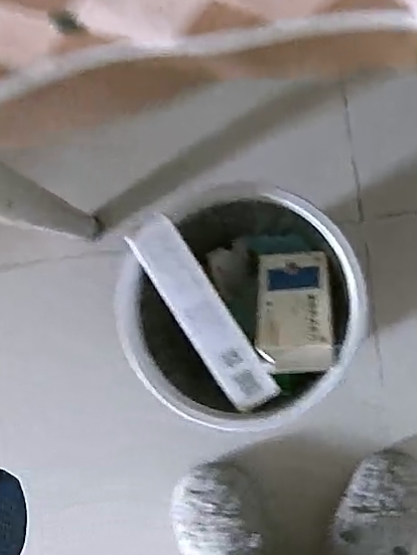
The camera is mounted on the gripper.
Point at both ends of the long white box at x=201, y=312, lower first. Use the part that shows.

x=263, y=404 and x=141, y=220

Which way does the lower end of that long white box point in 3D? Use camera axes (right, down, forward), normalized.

x=0.54, y=0.84, z=0.06

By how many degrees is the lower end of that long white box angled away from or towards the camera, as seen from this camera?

away by 6 degrees

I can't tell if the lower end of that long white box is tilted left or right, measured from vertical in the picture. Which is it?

right

